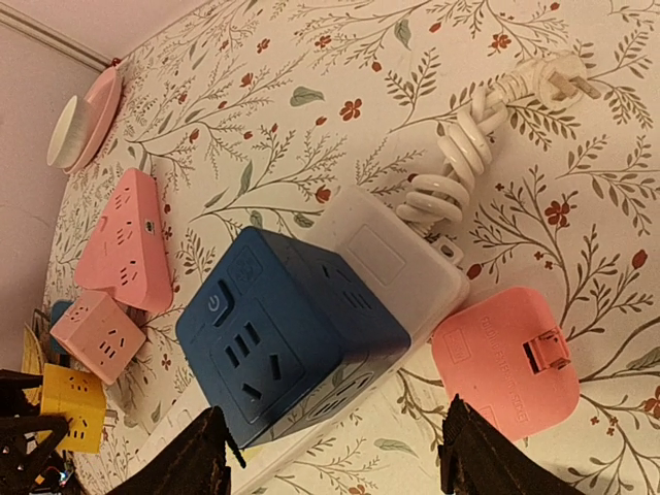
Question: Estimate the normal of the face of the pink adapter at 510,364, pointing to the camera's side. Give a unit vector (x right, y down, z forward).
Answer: x=-0.51, y=-0.21, z=-0.84

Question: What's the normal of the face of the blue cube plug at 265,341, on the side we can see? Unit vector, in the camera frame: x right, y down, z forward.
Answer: x=-0.51, y=-0.19, z=-0.84

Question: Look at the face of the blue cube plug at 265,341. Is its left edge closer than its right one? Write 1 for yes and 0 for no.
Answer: 0

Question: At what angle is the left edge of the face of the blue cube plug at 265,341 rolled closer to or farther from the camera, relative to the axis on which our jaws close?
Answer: Farther from the camera by 29°.

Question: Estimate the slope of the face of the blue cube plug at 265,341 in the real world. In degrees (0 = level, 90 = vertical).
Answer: 1°.

